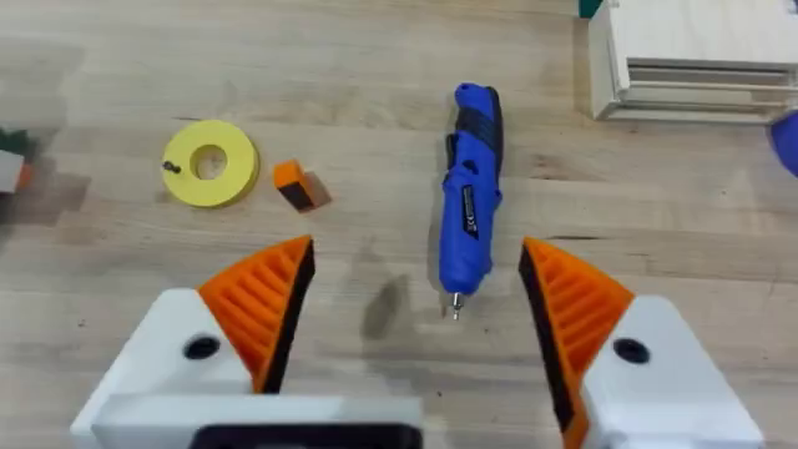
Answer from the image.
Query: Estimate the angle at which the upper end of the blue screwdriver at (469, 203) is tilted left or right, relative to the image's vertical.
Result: right by 7 degrees
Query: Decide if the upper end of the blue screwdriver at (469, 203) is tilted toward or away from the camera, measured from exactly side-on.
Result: away
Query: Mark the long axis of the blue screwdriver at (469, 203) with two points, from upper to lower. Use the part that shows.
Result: (484, 84) and (455, 318)
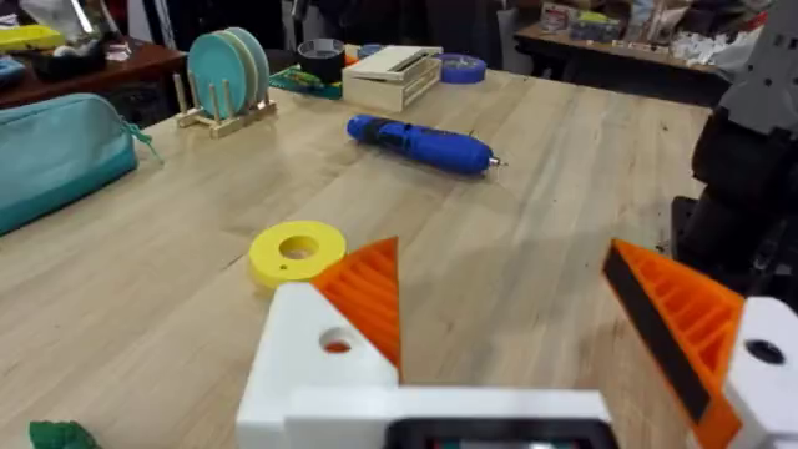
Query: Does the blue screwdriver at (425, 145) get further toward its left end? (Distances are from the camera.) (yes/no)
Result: yes
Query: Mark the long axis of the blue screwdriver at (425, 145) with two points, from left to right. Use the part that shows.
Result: (347, 123) and (503, 166)
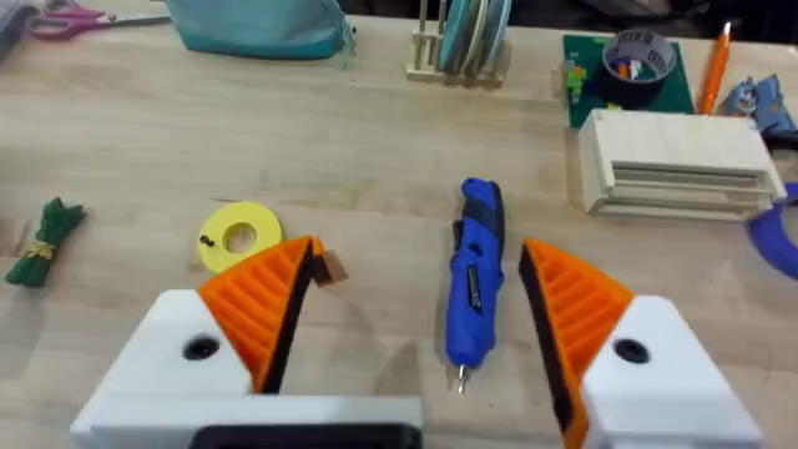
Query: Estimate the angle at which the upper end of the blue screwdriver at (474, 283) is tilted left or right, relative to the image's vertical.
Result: right by 5 degrees
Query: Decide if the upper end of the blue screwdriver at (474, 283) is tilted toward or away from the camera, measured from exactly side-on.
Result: away
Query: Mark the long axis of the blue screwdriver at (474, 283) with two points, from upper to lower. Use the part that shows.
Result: (483, 179) and (465, 393)
